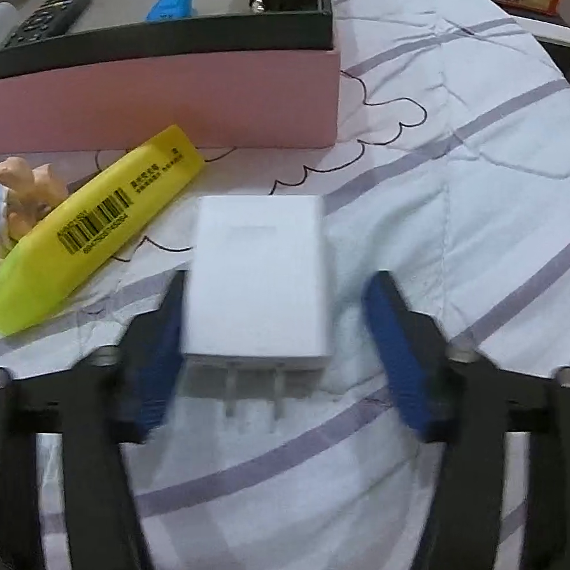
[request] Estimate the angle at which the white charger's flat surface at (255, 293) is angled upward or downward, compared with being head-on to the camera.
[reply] 19 deg up
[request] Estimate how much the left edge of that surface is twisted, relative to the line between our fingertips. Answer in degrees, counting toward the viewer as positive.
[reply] -2
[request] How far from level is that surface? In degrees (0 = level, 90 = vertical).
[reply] 3 deg
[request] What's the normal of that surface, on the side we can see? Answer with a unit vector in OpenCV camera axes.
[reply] [-0.02, -0.34, -0.94]
